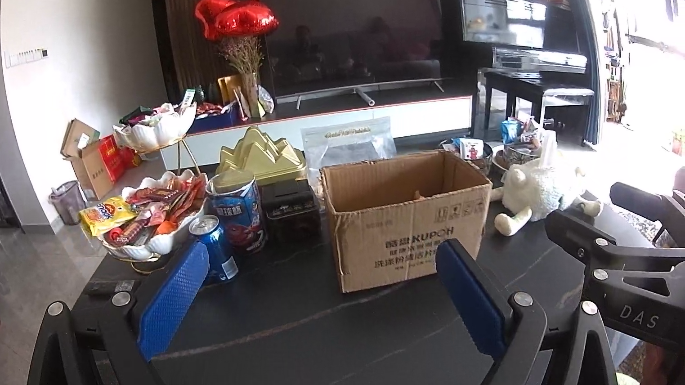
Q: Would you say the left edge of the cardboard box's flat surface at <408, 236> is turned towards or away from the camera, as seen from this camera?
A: towards
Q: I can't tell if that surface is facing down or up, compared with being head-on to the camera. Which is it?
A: down
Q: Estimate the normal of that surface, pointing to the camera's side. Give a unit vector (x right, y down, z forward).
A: [0.14, 0.49, -0.86]
